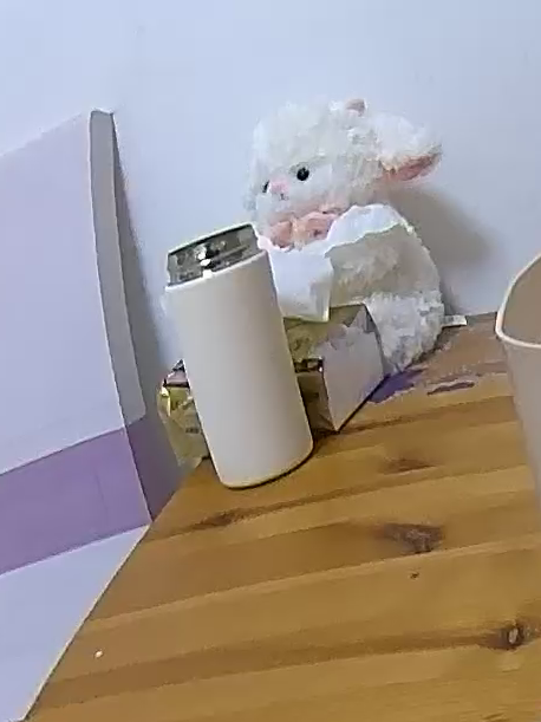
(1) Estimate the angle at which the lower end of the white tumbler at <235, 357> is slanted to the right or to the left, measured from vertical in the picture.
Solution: 13 degrees to the right
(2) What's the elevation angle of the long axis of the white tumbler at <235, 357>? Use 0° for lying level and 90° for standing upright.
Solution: 88 degrees
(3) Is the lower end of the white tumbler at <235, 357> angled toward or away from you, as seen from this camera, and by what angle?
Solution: 13 degrees away from me
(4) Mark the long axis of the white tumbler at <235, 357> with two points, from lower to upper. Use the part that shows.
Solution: <266, 480> and <211, 235>
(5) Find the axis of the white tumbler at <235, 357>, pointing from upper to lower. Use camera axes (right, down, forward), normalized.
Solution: x=0.26, y=0.94, z=0.24
